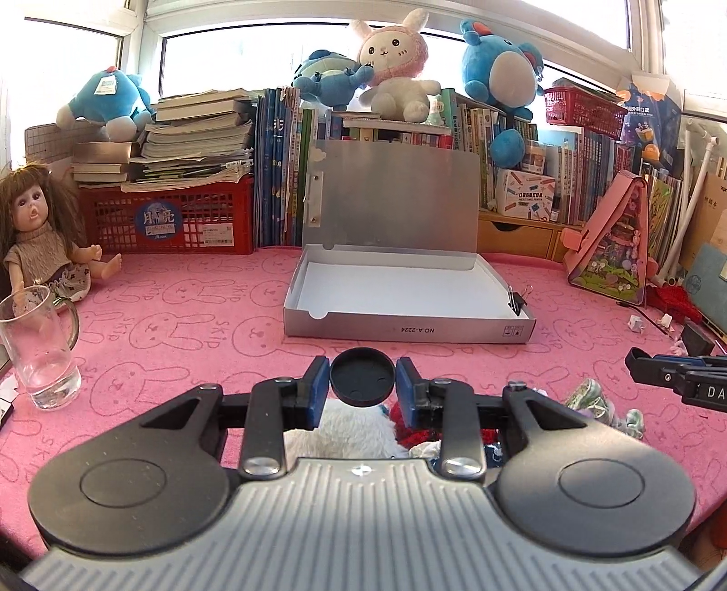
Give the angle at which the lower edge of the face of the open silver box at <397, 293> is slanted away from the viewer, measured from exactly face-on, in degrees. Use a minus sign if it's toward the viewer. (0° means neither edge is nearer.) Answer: -63
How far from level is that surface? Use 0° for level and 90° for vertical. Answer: 1 degree
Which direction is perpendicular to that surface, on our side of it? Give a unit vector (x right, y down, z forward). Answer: [0.07, -0.88, -0.46]
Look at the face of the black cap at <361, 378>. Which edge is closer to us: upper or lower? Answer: Lower
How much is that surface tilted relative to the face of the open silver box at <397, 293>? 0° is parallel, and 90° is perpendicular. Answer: 18 degrees
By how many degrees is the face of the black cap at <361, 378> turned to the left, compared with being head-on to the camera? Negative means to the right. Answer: 4
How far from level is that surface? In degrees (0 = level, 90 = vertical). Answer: 19 degrees
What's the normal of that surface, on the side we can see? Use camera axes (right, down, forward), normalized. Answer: [-0.06, -0.71, -0.70]
